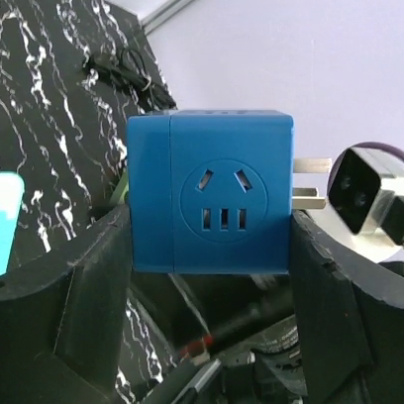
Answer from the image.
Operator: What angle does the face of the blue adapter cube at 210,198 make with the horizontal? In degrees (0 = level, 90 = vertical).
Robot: 74°
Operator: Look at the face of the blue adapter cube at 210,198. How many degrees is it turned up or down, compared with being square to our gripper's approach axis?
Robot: Up by 36°
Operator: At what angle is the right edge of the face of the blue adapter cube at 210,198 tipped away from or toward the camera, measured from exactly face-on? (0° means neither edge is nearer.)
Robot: Toward by 4°
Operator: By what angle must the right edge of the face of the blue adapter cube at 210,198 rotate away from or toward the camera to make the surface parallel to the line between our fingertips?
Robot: Turn it away from the camera by 3°
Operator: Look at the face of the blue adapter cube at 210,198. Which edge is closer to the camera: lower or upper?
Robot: Upper
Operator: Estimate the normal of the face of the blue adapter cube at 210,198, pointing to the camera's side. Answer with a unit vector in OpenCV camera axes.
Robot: (-0.09, 0.31, -0.95)
